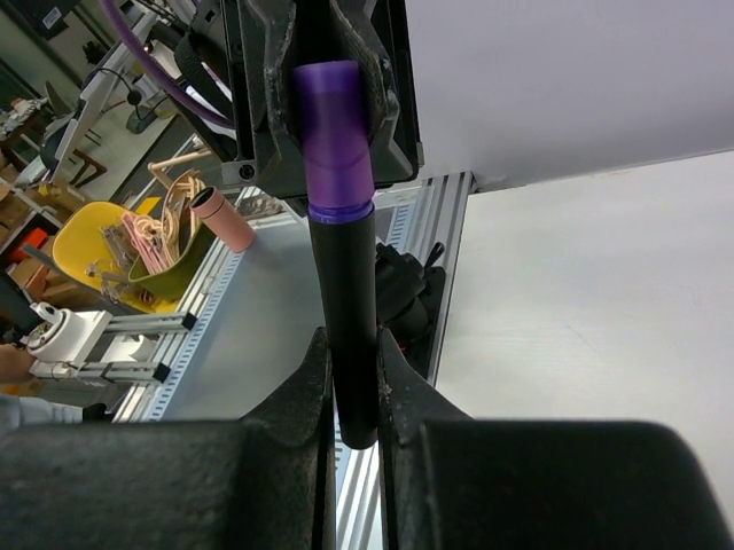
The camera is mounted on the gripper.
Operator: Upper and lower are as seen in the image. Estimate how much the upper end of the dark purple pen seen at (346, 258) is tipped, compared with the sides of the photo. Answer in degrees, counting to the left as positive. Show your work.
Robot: Ends: upper (331, 61); lower (361, 448)
Result: 4
